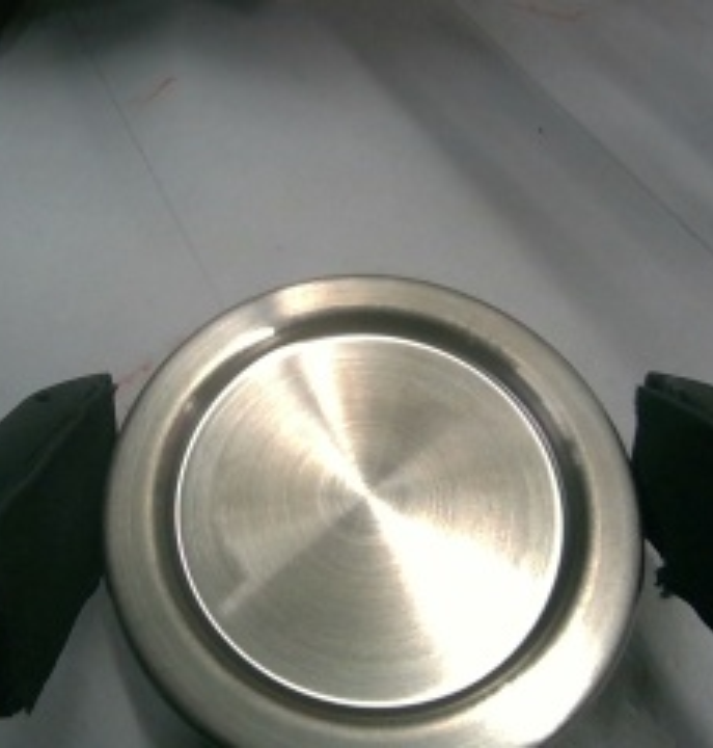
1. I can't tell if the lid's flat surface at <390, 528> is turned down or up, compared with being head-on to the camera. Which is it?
up
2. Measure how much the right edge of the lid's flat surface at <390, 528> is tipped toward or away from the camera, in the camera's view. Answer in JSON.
{"direction": "away", "degrees": 3}
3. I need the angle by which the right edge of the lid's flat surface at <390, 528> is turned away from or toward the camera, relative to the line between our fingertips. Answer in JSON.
{"direction": "toward", "degrees": 3}
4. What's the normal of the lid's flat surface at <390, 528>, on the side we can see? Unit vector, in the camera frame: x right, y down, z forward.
x=0.00, y=-0.48, z=-0.88
